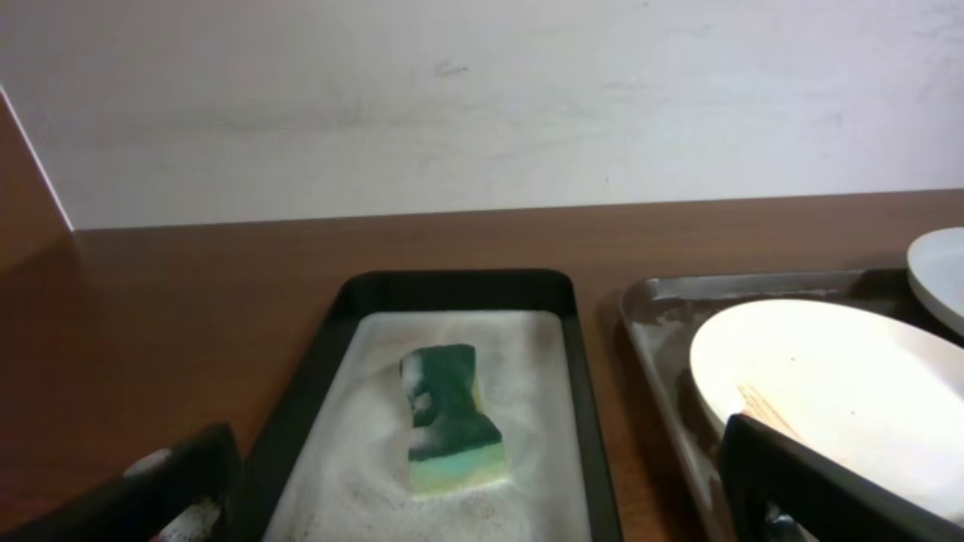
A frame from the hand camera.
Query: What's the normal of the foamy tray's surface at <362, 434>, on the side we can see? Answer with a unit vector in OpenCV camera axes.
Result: (-0.05, -0.86, -0.51)
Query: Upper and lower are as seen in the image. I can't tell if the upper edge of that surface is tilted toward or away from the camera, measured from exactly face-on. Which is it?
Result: away
